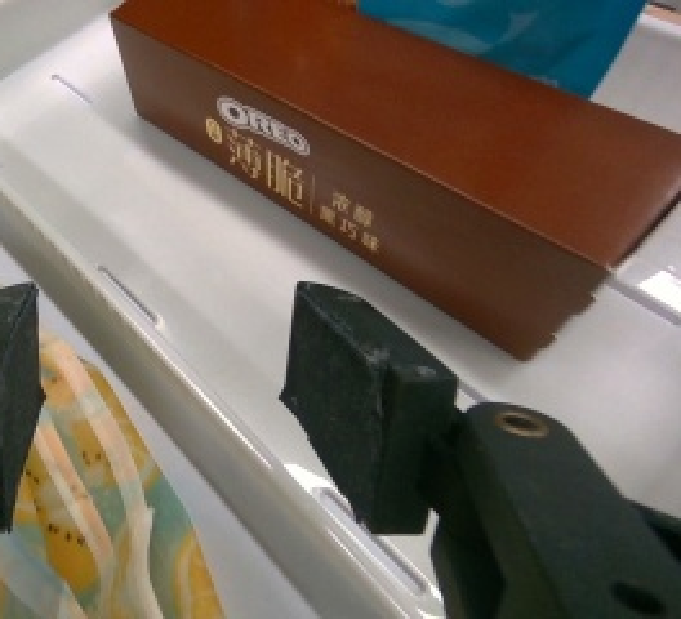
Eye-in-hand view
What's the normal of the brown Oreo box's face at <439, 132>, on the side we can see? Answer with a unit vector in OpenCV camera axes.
(0.10, -0.48, -0.87)

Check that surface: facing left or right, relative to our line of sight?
Right.

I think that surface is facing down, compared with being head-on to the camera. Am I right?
No.

